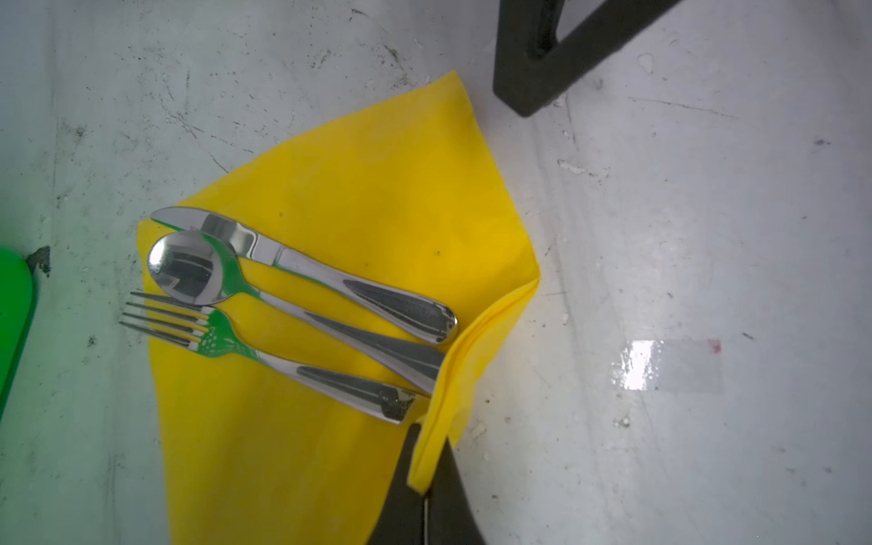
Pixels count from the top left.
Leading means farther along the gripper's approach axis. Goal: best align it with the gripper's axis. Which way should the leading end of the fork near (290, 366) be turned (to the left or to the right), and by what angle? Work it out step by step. Ends: left (125, 299); right (420, 419)
Axis, right to left (right, down, forward): x=-0.94, y=-0.24, z=0.23
Fingers: x=-0.03, y=-0.46, z=0.89
Result: turn it 70 degrees to the right
